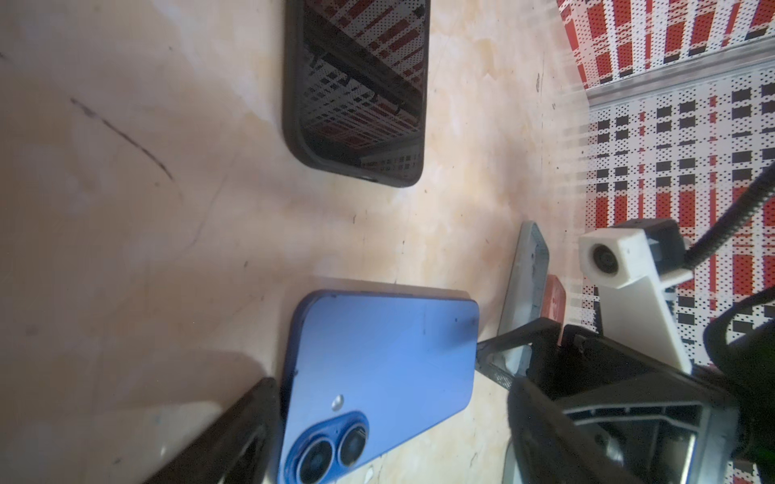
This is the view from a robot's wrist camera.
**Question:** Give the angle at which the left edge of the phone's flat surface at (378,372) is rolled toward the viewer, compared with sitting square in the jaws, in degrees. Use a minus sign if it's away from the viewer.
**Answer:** 46

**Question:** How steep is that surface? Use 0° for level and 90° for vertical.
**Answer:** 1°.

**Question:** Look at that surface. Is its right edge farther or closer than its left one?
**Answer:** Farther.

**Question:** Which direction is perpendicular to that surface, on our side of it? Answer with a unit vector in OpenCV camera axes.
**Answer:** (0.72, 0.02, -0.70)

